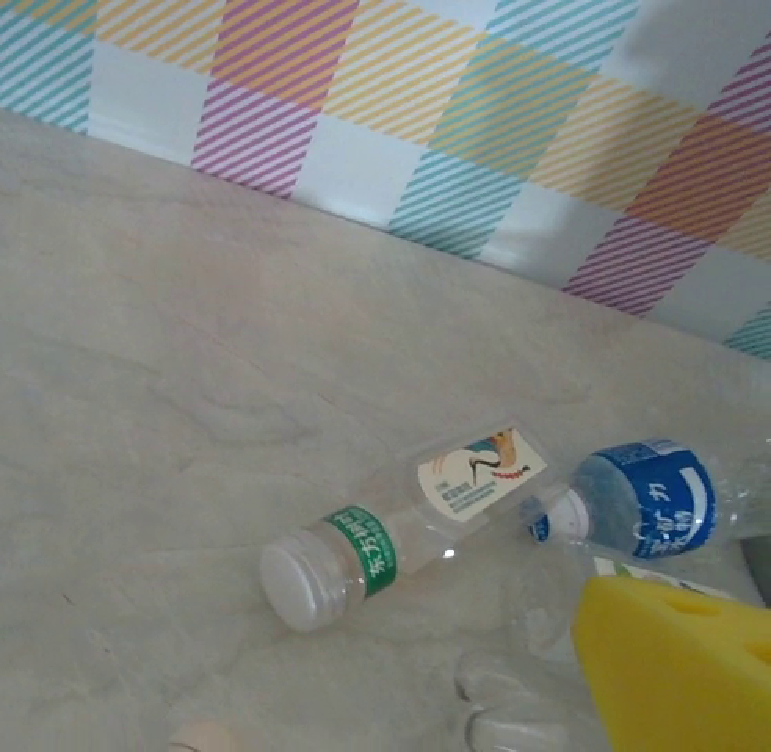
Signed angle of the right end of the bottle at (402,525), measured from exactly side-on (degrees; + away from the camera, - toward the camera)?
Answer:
32
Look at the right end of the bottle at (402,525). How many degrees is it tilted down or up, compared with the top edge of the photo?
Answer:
Up by 31 degrees
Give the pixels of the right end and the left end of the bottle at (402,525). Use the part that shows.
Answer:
(536,443) and (271,604)
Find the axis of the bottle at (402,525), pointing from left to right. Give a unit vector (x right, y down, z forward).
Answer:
[0.74, -0.35, 0.58]
